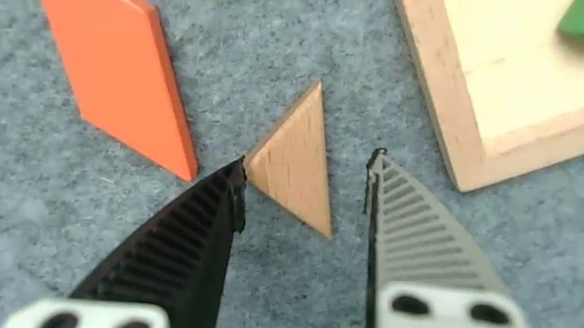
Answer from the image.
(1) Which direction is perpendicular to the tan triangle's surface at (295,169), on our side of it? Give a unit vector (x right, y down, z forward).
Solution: [0.23, 0.40, -0.89]
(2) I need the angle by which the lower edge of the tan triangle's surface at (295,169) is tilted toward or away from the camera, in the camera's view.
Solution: Away by 25 degrees.
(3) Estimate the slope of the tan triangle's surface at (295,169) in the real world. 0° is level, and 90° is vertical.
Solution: 13 degrees.
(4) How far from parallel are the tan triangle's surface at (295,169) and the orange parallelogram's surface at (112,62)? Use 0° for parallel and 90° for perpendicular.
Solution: 14 degrees.
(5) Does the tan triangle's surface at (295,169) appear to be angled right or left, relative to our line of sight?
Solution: Right.
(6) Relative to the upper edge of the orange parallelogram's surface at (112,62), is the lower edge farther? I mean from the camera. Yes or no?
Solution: Yes.
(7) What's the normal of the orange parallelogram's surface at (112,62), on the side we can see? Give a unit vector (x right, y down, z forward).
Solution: [0.00, 0.48, -0.88]
